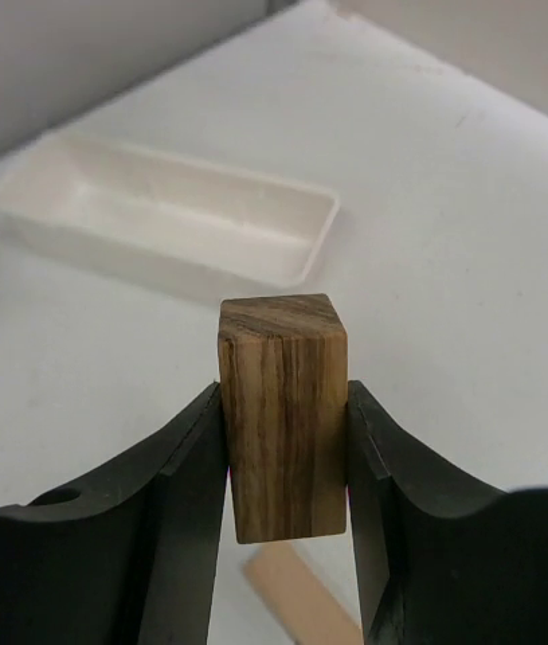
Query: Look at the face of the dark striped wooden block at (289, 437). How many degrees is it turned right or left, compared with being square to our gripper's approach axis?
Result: right by 8°
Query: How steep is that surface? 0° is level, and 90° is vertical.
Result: 54°
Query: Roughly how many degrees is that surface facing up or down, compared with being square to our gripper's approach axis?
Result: up by 29°
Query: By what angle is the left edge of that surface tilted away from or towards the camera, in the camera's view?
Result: towards by 6°
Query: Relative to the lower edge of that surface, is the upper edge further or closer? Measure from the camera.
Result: closer
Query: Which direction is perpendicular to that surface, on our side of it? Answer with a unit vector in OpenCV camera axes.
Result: x=0.06, y=0.35, z=-0.94
